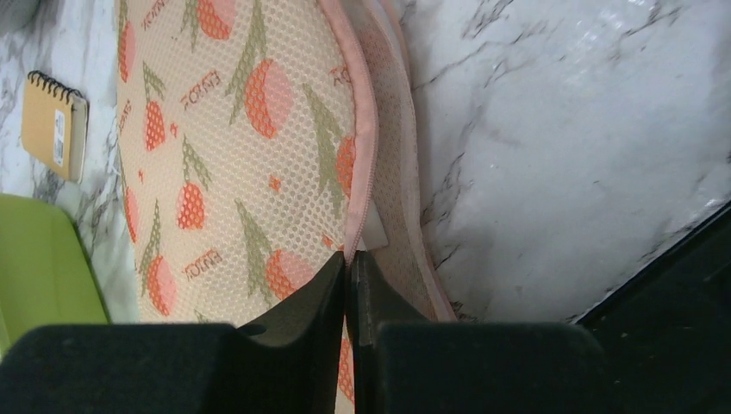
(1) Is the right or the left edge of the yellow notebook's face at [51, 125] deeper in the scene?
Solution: The left edge.
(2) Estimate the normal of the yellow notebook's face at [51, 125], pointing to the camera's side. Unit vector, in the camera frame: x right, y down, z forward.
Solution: (-0.51, 0.10, -0.85)
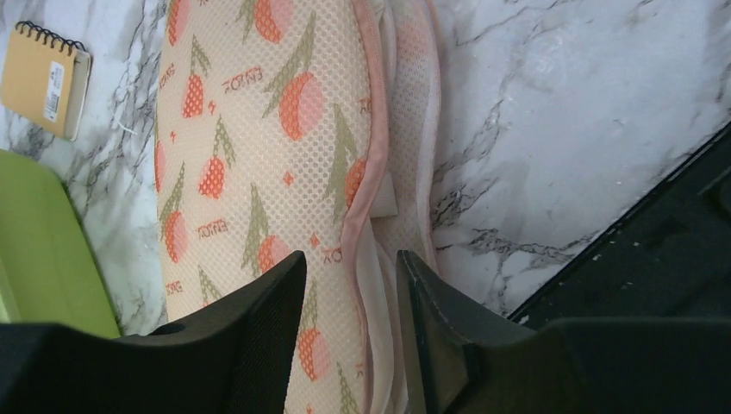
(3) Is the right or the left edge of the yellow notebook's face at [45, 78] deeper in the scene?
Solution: The left edge.
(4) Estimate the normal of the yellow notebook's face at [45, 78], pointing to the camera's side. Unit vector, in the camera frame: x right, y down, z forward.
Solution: (-0.40, 0.06, -0.92)
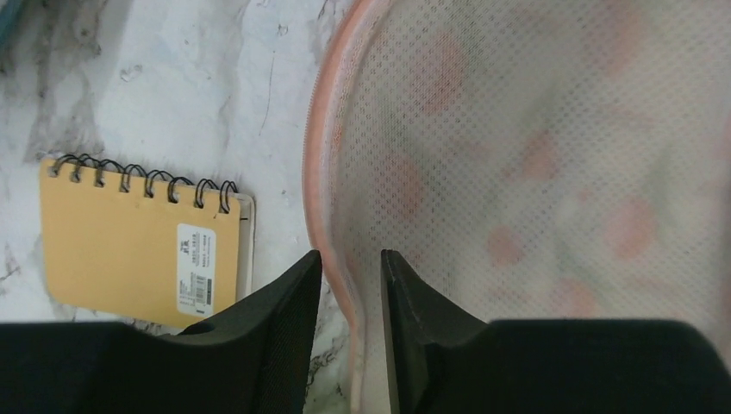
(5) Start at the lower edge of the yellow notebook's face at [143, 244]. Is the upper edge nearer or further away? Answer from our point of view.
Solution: Nearer.
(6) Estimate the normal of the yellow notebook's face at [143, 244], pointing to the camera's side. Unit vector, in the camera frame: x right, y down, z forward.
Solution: (-0.11, 0.28, -0.95)
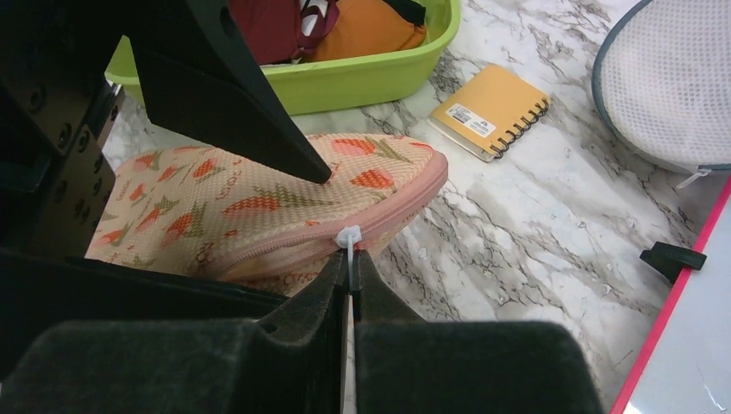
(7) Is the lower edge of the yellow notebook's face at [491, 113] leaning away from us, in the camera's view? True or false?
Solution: False.
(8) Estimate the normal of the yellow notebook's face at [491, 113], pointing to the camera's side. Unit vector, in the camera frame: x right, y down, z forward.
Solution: (-0.08, -0.50, -0.86)
